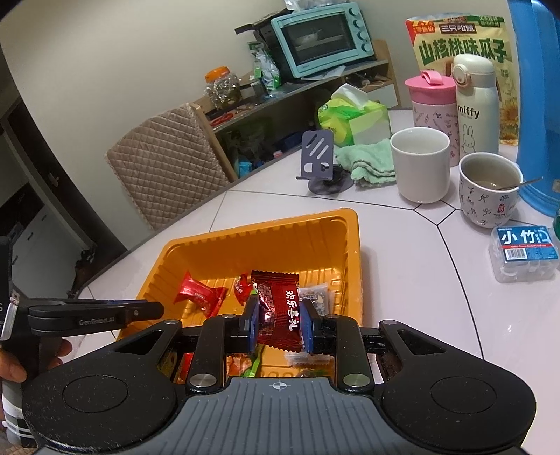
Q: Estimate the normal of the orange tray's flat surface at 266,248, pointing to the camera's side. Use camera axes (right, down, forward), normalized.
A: (-0.25, 0.48, -0.84)
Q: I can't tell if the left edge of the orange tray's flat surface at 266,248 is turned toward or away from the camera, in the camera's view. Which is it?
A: away
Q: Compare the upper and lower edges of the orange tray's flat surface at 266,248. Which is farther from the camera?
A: lower
